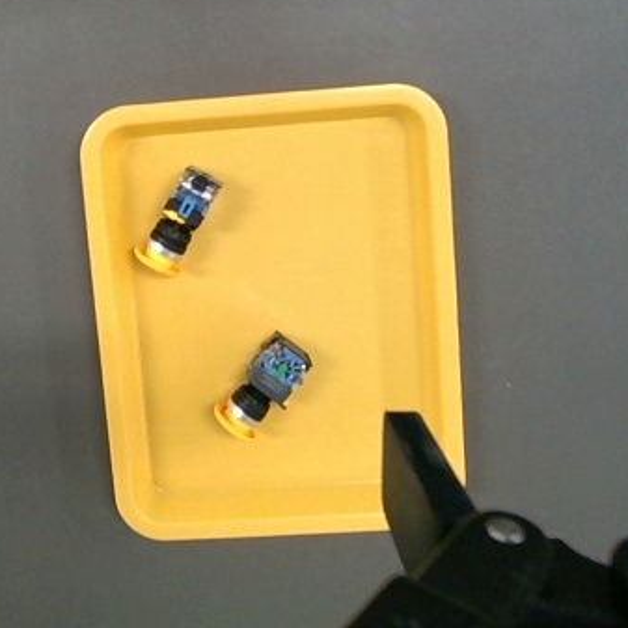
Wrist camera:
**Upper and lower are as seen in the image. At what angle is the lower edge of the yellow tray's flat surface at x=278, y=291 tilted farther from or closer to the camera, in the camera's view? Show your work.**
Normal (right, down, forward): x=0.09, y=0.26, z=-0.96
Result: farther from the camera by 14 degrees

